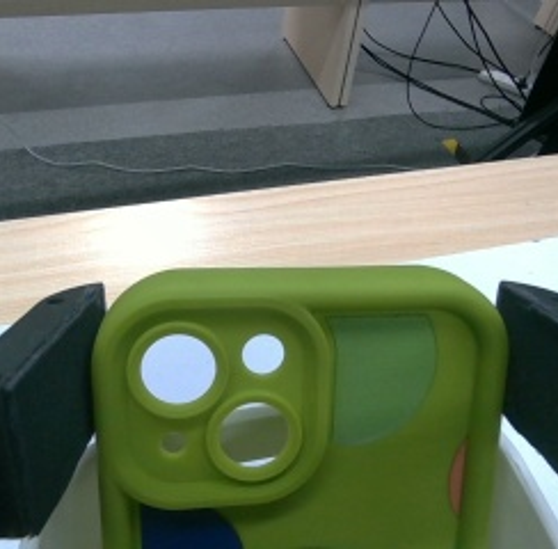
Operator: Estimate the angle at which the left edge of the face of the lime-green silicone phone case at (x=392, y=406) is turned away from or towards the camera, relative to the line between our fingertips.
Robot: towards by 6°
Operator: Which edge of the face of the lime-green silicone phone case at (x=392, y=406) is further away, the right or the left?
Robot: right
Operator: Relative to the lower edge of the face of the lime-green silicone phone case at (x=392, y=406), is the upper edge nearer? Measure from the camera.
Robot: yes
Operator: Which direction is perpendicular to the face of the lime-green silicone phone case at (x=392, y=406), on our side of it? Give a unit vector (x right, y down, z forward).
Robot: (0.14, 0.17, -0.98)
